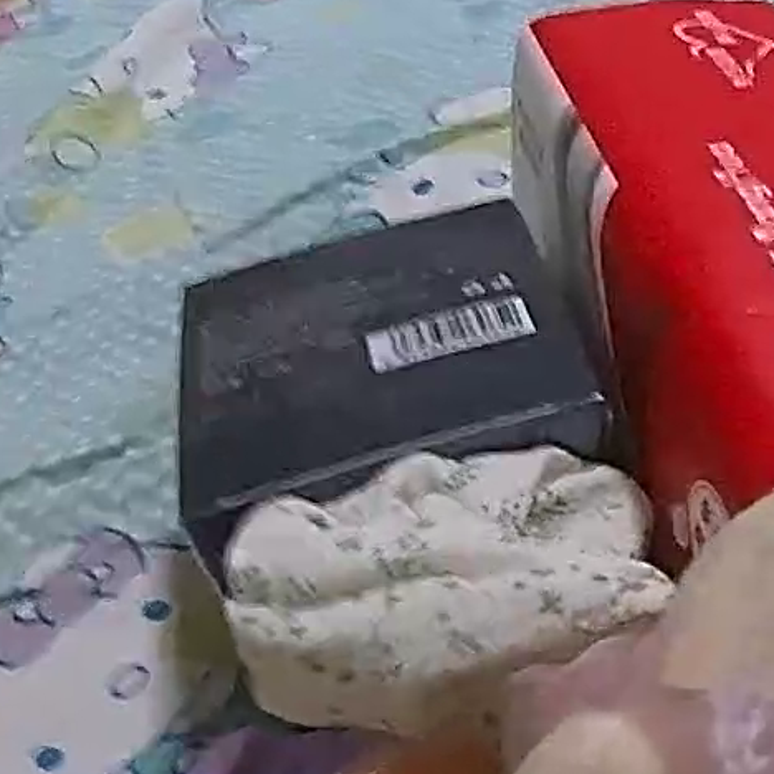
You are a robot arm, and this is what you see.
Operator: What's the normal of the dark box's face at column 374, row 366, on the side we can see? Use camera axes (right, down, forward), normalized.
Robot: x=-0.19, y=-0.74, z=-0.65
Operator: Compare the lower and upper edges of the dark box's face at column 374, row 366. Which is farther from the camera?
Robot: Upper
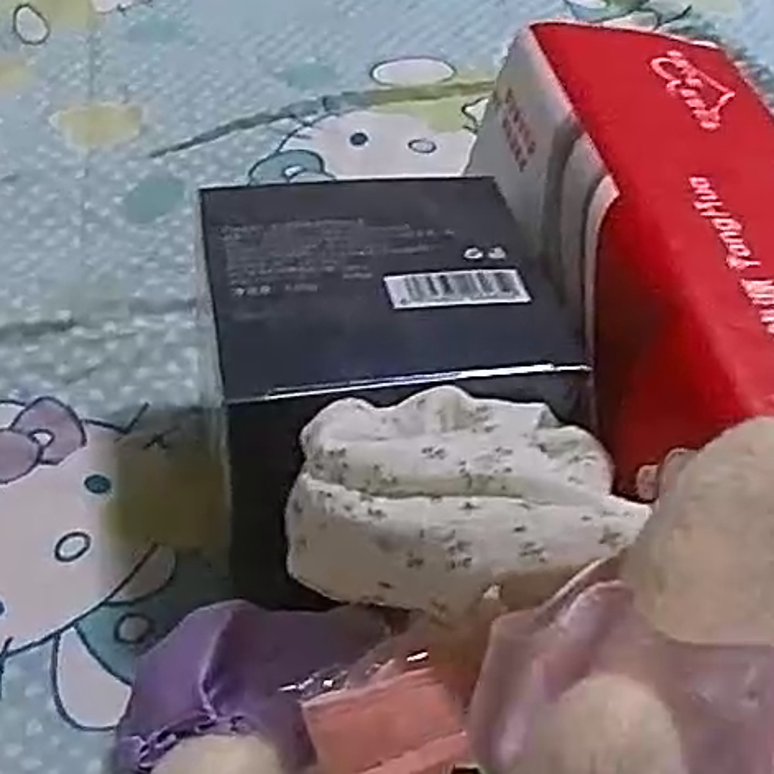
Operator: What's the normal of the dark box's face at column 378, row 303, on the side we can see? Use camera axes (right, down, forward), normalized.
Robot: x=0.11, y=-0.70, z=-0.70
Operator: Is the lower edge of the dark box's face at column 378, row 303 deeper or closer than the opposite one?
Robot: Closer
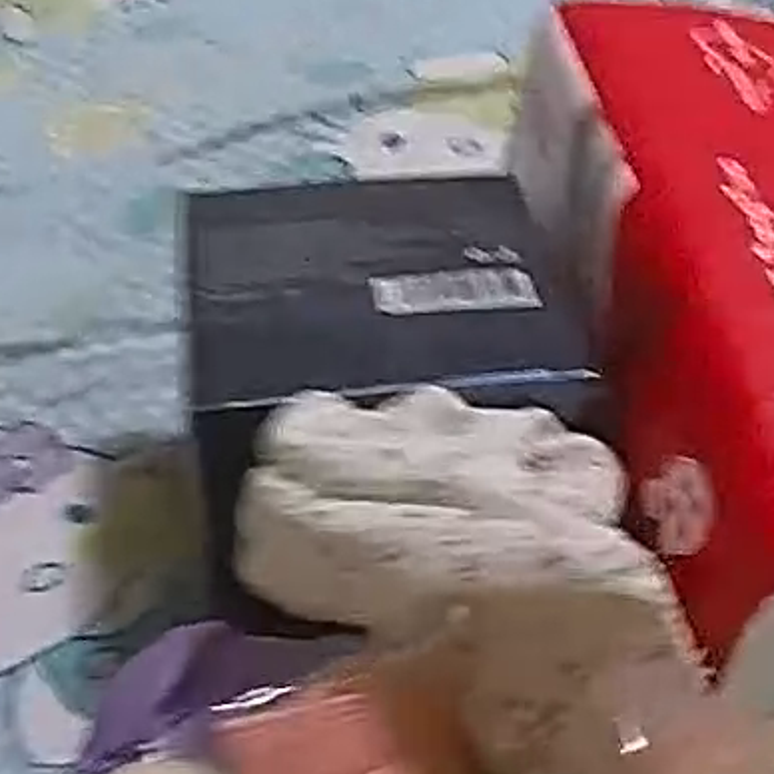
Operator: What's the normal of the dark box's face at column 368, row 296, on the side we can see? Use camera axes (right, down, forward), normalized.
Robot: x=0.03, y=-0.75, z=-0.66
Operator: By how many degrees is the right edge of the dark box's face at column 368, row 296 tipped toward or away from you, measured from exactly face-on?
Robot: 3 degrees away
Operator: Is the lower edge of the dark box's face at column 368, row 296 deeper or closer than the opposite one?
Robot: Closer
